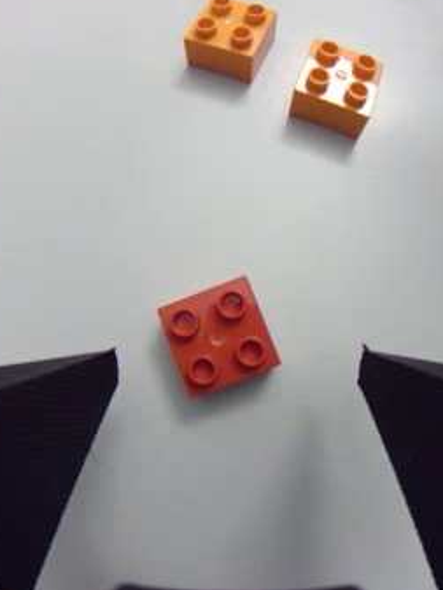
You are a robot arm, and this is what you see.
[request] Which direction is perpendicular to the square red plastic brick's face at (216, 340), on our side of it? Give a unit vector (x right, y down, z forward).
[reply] [-0.02, -0.12, -0.99]
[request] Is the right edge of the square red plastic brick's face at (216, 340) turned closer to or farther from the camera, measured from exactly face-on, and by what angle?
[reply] closer to the camera by 2 degrees
